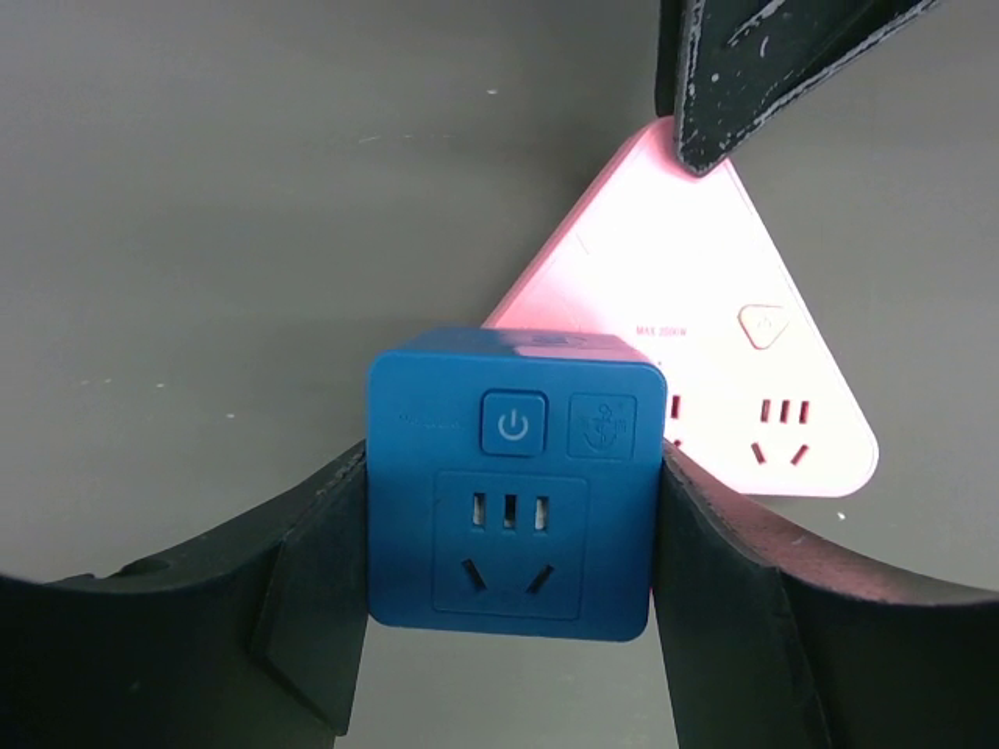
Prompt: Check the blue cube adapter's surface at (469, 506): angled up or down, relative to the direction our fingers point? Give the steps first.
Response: Normal (right, down, forward): x=-0.05, y=0.15, z=-0.99
Fingers: x=0.02, y=-0.76, z=0.65
Result: up

